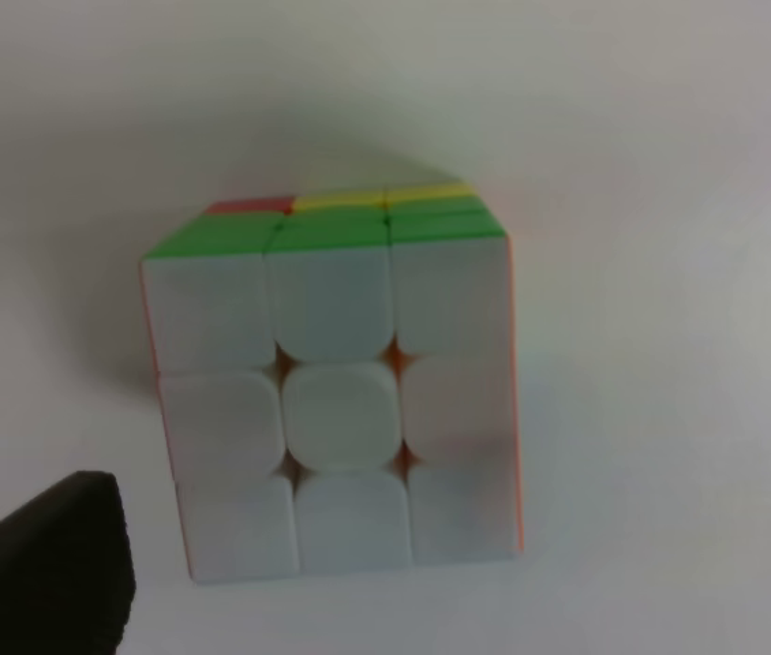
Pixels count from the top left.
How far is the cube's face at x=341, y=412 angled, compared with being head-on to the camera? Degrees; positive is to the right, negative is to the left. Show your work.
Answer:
Normal (right, down, forward): [-0.01, 0.26, -0.96]
Result: -4
